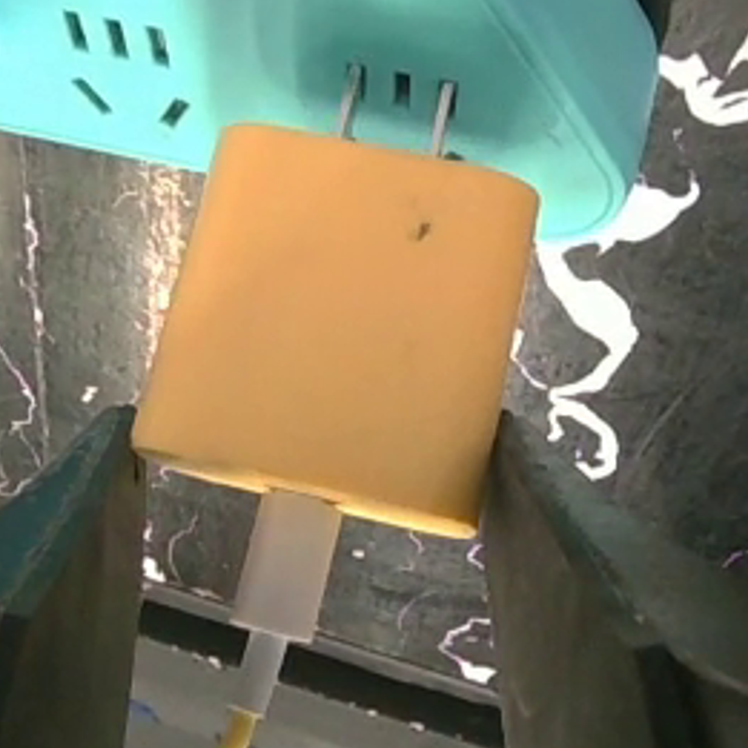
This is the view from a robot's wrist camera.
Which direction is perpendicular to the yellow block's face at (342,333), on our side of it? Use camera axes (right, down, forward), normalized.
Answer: x=-0.02, y=-0.18, z=-0.98
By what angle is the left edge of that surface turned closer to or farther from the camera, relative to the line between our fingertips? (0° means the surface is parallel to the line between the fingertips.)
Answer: Farther from the camera by 3 degrees.
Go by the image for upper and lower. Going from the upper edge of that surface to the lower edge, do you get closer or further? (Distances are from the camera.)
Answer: Closer.
